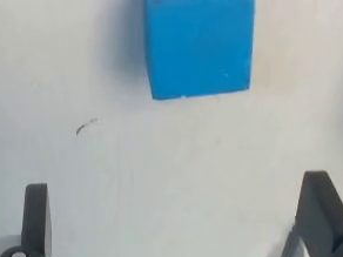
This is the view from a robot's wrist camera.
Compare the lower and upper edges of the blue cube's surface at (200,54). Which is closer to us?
the upper edge
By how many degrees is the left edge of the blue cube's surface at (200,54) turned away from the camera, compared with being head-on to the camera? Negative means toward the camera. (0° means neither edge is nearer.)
-6
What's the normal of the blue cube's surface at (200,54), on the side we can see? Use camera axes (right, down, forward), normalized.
(0.06, 0.45, -0.89)
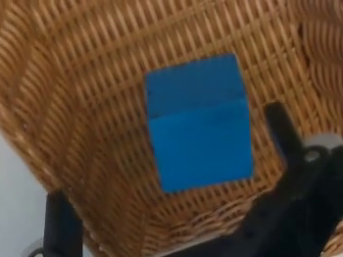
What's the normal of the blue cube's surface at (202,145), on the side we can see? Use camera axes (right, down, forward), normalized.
(0.02, 0.56, -0.83)
